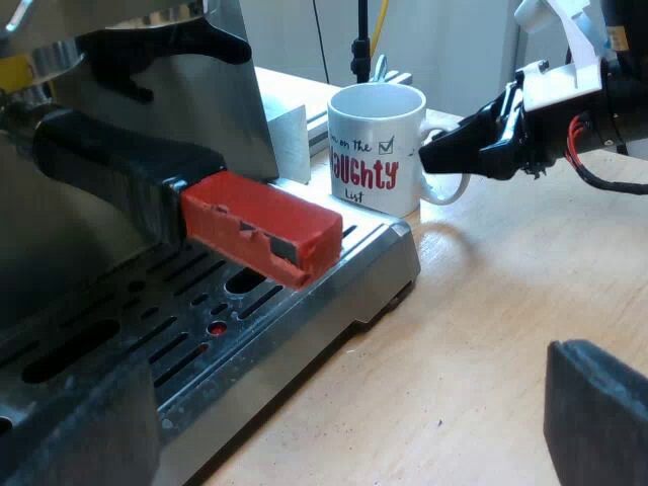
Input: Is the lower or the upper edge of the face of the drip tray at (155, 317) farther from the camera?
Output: Upper
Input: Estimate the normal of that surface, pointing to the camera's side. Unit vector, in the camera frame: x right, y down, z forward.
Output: (-0.05, -0.83, -0.56)
